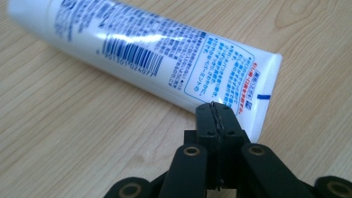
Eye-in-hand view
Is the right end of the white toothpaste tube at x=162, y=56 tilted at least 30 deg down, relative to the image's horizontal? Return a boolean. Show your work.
Ends: right x=278, y=93; left x=8, y=8
Result: False
